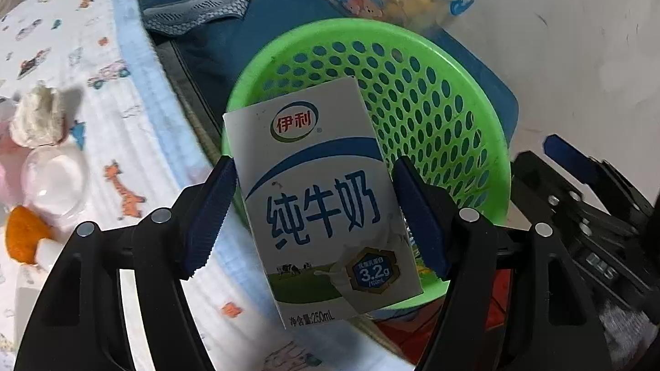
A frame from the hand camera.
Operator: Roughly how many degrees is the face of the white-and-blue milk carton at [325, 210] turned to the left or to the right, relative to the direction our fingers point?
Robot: 7 degrees to the left
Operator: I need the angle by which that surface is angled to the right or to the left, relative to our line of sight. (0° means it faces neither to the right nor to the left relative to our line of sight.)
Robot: 2 degrees to the left
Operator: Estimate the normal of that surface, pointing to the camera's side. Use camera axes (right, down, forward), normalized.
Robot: x=-0.02, y=-0.08, z=-1.00
